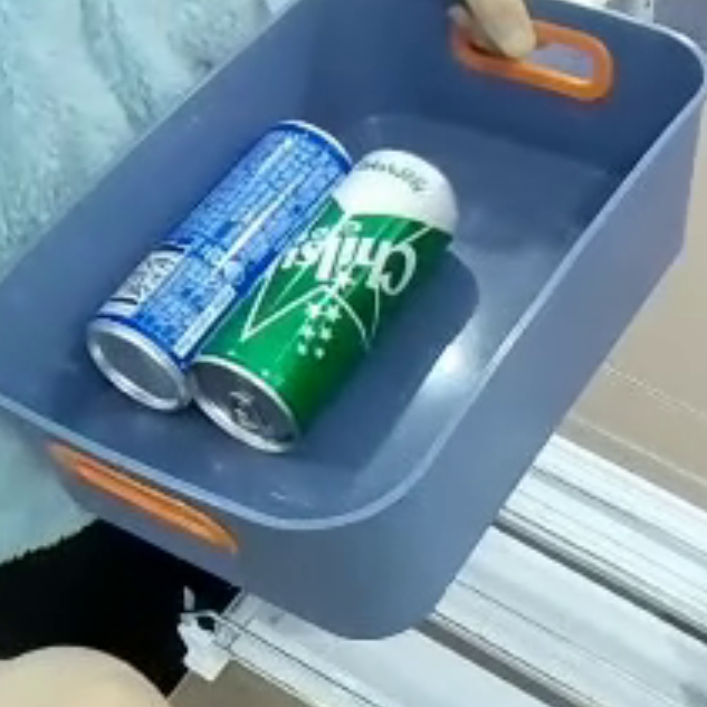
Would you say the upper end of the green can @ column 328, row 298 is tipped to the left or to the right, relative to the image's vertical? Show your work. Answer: Ends: upper column 437, row 170; lower column 222, row 428
Result: right
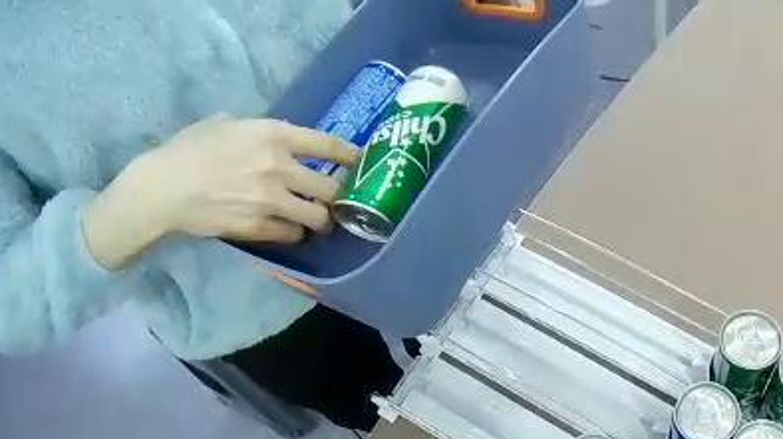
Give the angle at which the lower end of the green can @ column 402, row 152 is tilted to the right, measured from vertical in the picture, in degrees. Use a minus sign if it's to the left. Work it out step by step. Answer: Ends: lower column 356, row 233; upper column 453, row 73
Result: -31
